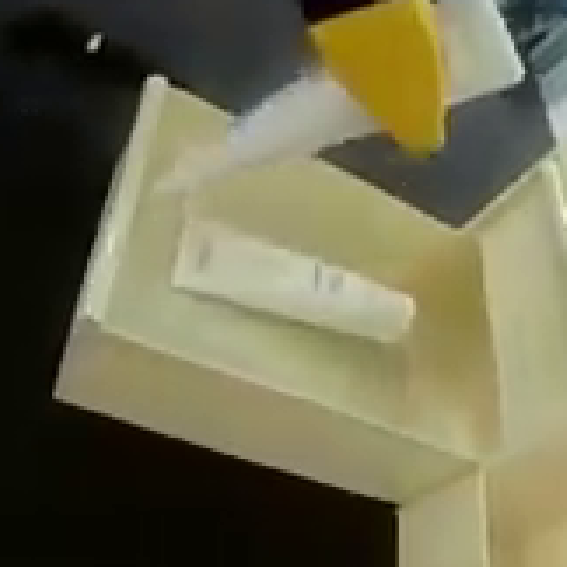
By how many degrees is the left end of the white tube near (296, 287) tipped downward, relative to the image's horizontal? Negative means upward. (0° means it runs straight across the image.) -18
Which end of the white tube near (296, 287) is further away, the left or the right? The right end
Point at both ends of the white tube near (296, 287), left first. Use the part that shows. (178, 251) and (413, 325)
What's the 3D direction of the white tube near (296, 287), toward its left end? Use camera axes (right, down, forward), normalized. [-0.94, -0.30, -0.18]
